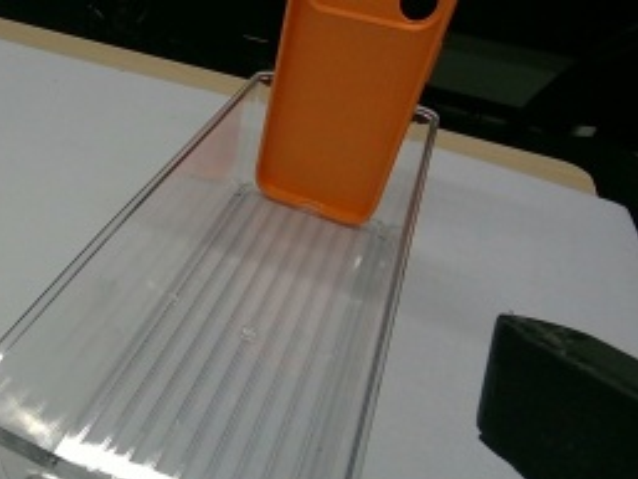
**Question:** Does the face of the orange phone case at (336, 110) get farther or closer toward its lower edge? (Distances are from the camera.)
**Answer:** Farther

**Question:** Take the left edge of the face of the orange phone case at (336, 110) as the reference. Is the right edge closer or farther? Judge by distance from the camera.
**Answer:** Closer

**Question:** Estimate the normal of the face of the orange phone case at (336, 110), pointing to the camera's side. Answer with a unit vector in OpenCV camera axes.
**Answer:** x=-0.25, y=0.50, z=-0.83

